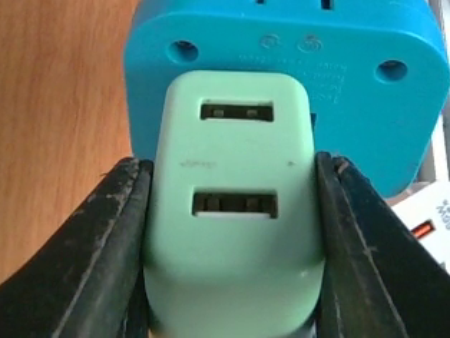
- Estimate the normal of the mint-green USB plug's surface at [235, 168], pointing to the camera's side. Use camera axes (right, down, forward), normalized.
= [0.02, -0.55, -0.84]
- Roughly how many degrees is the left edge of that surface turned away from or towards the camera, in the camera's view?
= towards by 2 deg
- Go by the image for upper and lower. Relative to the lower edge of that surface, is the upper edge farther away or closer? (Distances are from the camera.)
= farther away
